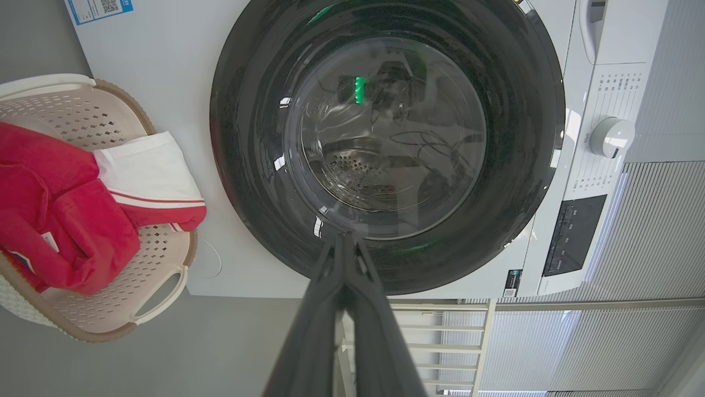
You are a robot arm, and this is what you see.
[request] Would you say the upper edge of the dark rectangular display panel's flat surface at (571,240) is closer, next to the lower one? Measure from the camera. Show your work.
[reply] Normal (right, down, forward): x=0.04, y=0.47, z=-0.88
Result: yes
